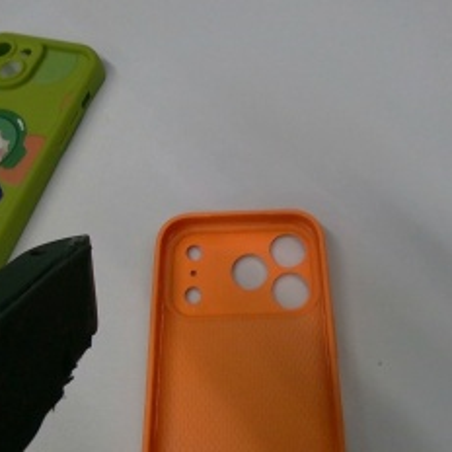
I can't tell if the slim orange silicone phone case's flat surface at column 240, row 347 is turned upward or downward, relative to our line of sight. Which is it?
Up.

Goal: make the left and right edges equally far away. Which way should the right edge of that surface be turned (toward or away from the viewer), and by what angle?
Turn it 5 deg away from the viewer.

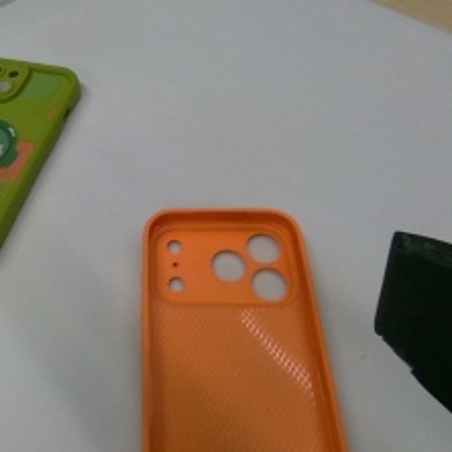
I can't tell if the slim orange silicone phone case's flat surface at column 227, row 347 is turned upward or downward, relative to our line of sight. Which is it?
Up.

